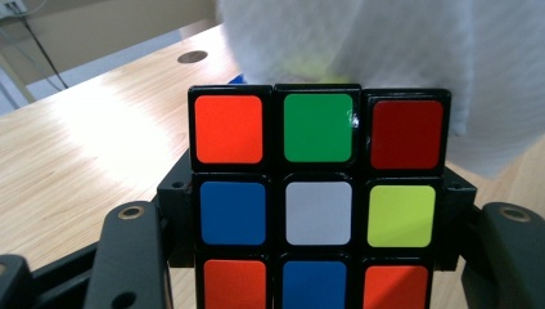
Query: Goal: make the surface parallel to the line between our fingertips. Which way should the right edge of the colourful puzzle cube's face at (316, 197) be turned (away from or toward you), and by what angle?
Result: Turn it away from me by 3°.
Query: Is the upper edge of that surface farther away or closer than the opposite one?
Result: Closer.
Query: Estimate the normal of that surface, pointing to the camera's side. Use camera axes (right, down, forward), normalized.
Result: x=-0.05, y=0.13, z=-0.99
